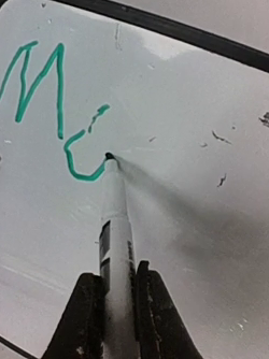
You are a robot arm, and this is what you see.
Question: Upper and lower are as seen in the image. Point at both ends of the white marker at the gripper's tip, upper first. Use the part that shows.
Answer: (113, 152) and (122, 358)

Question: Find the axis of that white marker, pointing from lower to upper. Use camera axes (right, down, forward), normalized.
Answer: (-0.07, -0.60, 0.80)

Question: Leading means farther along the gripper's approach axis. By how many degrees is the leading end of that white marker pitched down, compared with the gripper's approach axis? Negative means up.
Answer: 1

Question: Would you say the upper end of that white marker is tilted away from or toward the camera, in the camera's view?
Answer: Away from the camera.

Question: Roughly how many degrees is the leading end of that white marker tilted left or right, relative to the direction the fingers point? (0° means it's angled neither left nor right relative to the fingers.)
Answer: Left by 1 degree.

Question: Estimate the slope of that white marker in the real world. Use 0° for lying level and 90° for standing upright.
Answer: 25 degrees.

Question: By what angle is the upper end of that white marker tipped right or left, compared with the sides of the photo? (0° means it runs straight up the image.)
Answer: Left by 2 degrees.

